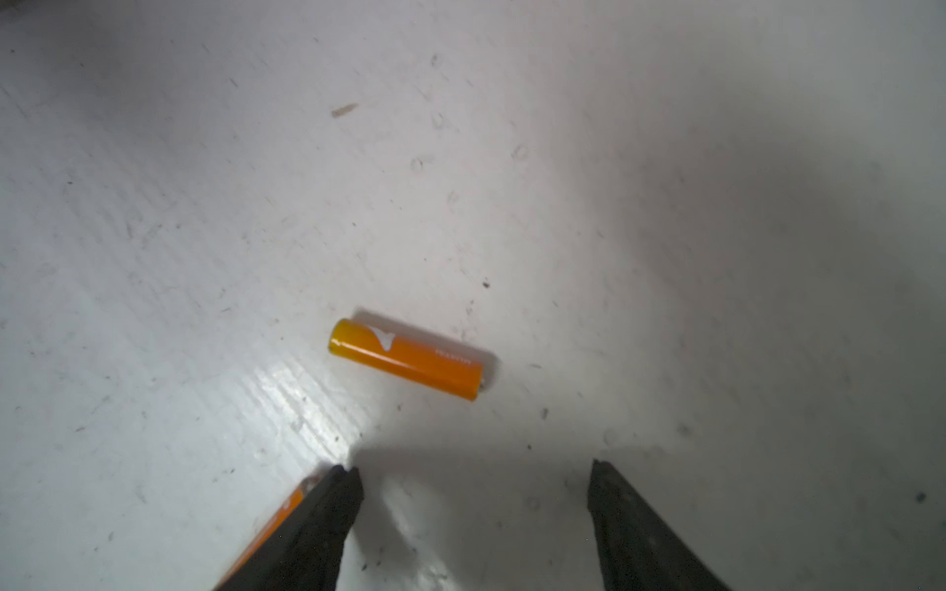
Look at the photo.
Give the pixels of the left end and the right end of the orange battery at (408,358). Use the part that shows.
(331,333) and (480,382)
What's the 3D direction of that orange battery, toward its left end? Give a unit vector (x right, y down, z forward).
(-0.95, -0.30, -0.02)
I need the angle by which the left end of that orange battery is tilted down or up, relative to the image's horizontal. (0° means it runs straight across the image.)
18 deg up
